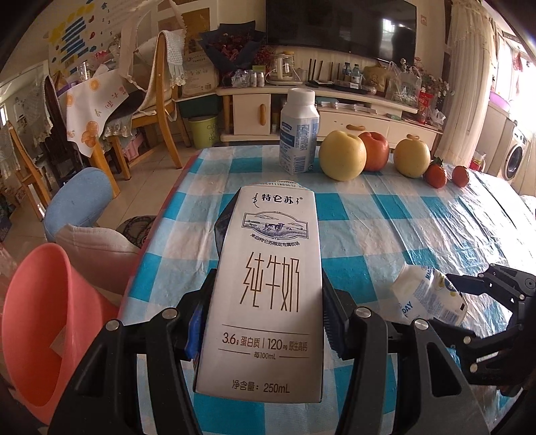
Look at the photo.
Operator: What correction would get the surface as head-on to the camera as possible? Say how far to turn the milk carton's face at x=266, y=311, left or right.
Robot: Turn it 8° left.
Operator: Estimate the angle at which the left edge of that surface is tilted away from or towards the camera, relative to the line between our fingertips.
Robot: 8° towards.
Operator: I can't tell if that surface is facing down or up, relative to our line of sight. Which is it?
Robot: Up.
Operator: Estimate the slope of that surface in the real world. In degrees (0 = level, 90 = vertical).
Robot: 11°.
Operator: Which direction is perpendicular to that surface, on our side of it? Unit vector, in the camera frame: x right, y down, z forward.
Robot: x=0.14, y=-0.63, z=-0.76
